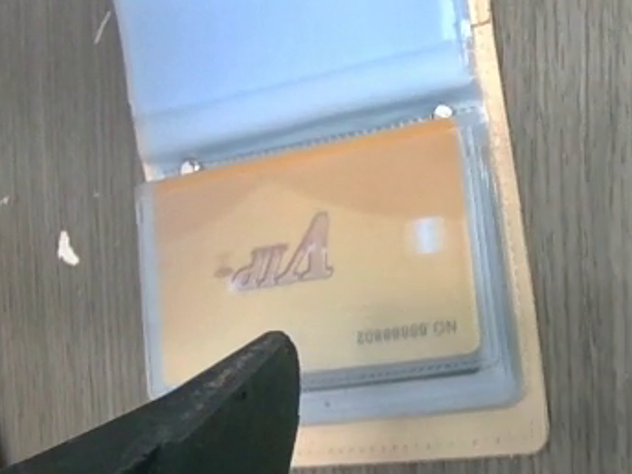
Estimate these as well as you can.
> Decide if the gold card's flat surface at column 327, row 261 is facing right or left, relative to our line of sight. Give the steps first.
Normal (right, down, forward): x=-0.51, y=-0.09, z=-0.85
Result: left
